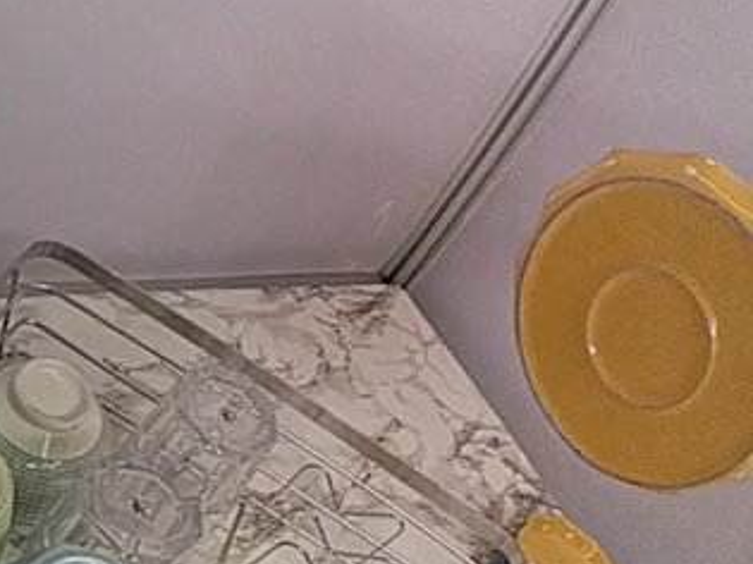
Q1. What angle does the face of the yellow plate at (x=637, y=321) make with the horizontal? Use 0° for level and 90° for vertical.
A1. 87°

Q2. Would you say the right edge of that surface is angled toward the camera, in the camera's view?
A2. yes

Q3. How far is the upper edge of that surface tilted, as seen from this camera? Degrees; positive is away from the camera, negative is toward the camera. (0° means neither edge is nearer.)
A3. -9

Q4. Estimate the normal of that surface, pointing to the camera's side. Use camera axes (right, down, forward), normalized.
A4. [-0.56, 0.11, -0.82]

